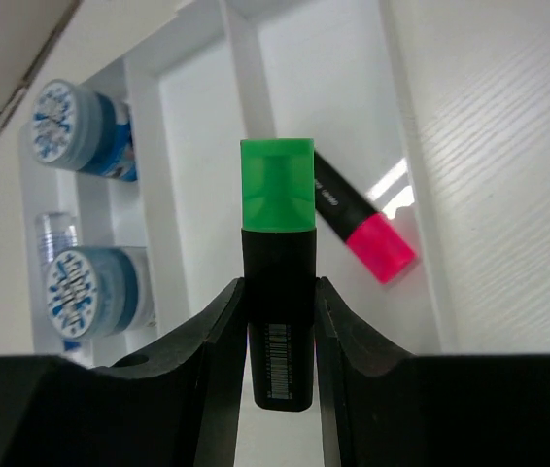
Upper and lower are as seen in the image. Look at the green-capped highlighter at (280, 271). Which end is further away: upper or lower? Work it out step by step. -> Ends: upper (282, 139); lower (279, 411)
Axis, lower to upper (right, down, forward): x=0.01, y=-0.98, z=-0.22
Result: the lower end
